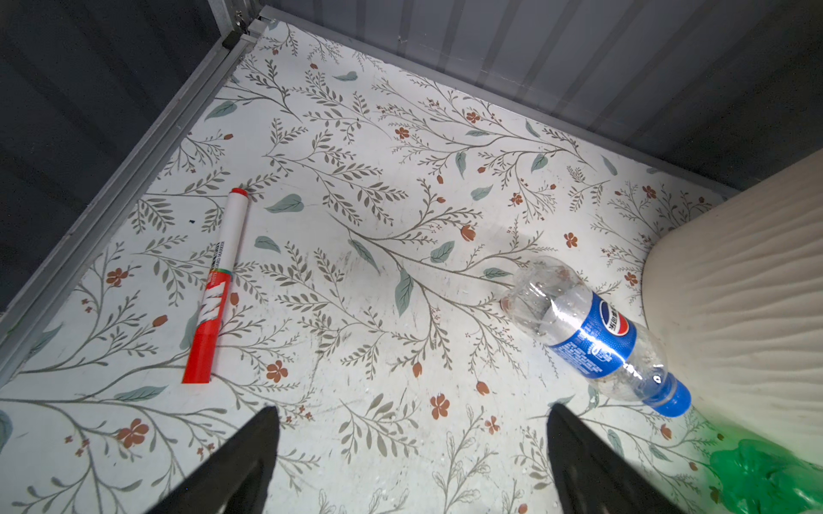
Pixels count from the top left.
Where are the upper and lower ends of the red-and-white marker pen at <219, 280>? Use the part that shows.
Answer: <240, 188> and <196, 383>
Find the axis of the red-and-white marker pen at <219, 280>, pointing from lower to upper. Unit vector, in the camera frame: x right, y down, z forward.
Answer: x=0.00, y=-0.93, z=0.36
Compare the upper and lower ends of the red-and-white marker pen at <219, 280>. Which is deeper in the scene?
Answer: the upper end
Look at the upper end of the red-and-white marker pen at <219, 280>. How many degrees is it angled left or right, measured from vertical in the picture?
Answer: right by 13 degrees
